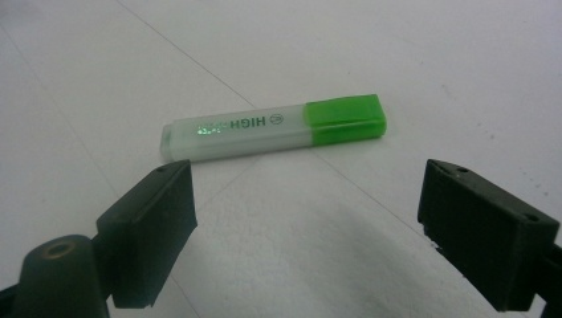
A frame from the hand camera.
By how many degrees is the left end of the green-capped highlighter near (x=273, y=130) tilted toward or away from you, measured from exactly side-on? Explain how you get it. Ends: left (x=159, y=146); right (x=385, y=114)
Axis, right to left (right, down, forward): [-0.99, 0.14, 0.01]
Result: away from me by 1 degree
